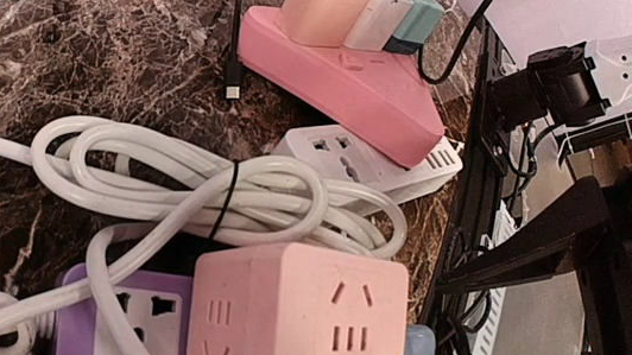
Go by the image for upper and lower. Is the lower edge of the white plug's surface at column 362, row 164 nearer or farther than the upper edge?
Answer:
nearer
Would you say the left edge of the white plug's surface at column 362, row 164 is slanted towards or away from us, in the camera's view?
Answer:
towards us
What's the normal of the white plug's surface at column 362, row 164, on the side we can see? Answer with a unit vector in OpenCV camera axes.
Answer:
(0.51, -0.57, -0.64)
